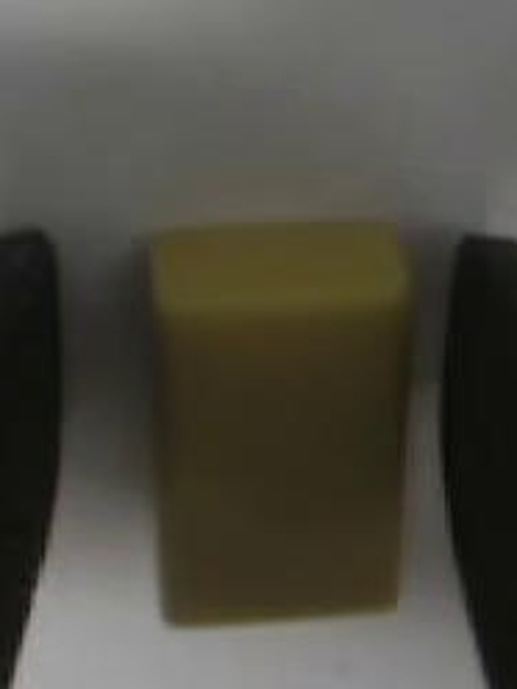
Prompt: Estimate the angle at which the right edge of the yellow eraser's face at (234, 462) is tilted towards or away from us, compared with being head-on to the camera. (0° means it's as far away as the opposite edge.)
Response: 5° away

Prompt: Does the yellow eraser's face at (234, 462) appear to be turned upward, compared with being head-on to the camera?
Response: no

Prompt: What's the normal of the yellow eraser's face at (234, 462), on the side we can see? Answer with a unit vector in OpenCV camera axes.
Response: [0.08, 0.53, -0.84]

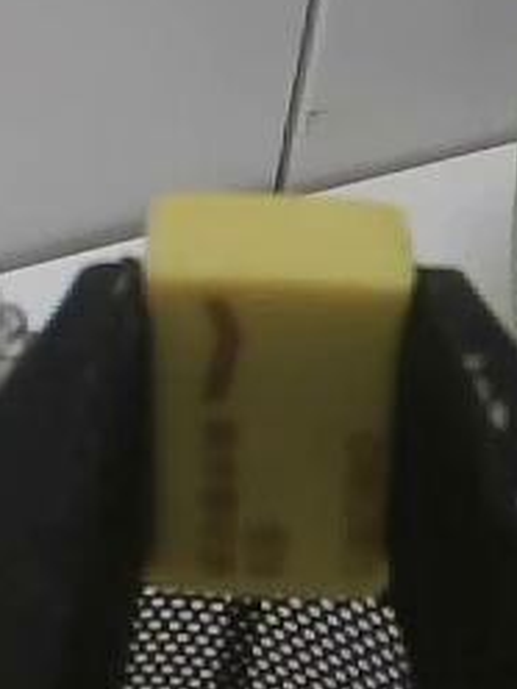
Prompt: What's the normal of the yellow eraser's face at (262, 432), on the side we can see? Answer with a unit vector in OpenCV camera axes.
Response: [-0.02, 0.57, -0.82]

